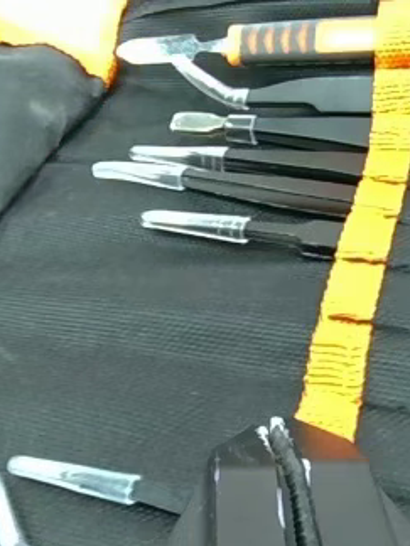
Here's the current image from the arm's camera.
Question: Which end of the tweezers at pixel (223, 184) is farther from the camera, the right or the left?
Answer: left

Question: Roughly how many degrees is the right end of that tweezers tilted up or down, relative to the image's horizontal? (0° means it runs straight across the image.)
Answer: down by 8°

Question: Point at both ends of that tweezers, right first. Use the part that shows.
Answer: (353, 202) and (93, 167)

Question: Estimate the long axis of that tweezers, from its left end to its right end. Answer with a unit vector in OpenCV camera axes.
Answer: [0.92, 0.16, -0.36]

